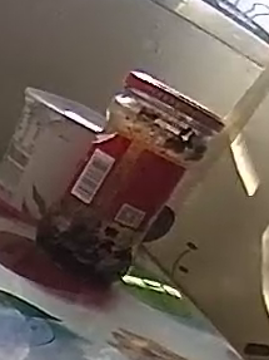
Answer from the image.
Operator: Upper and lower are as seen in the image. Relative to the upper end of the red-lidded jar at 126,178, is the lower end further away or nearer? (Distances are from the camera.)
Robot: further away
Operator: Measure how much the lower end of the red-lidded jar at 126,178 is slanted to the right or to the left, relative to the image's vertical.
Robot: to the left by 30°
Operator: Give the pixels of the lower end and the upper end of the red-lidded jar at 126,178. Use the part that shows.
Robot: 75,268 and 179,91
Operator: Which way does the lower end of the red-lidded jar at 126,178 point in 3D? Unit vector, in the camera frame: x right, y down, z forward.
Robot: x=-0.48, y=0.87, z=0.14
